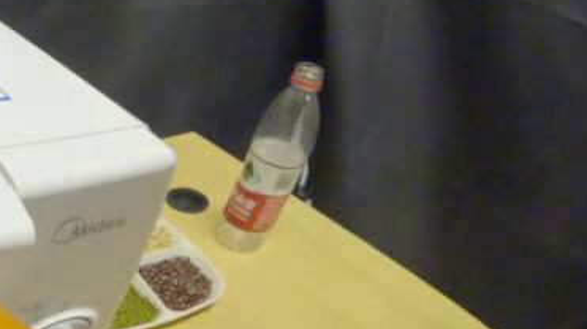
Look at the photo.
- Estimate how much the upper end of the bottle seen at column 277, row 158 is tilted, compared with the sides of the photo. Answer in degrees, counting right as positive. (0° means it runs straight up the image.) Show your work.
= Ends: upper column 311, row 63; lower column 231, row 249
Result: 23
